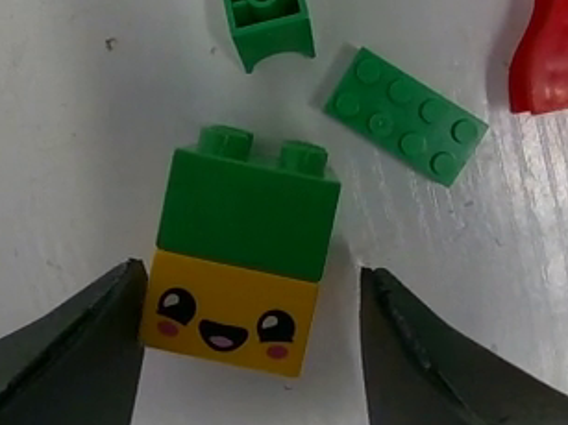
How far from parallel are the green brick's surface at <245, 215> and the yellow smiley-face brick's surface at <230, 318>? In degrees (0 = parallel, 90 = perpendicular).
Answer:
3°.
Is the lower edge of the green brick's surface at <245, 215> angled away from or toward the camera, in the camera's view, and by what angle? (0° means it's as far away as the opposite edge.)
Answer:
Away from the camera by 8°.
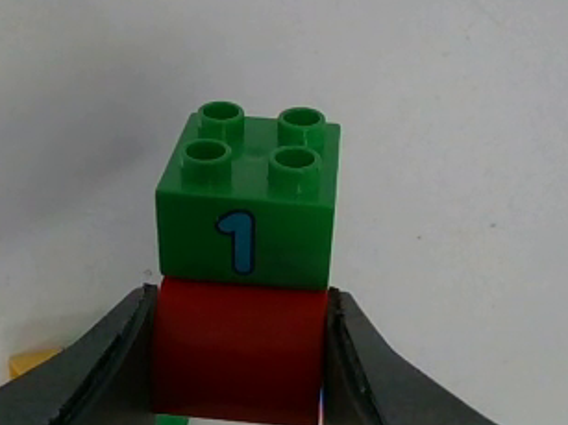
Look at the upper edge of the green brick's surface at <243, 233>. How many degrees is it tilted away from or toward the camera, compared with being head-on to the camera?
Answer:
Toward the camera by 35°.
